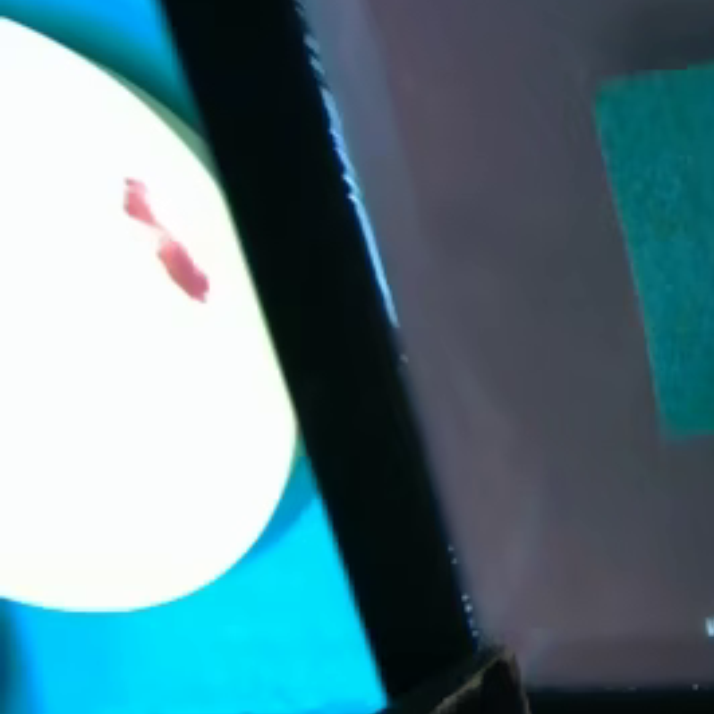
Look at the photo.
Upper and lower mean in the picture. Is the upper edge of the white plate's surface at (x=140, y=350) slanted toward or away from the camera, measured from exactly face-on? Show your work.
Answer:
Normal (right, down, forward): (-0.59, 0.29, -0.75)
Result: toward
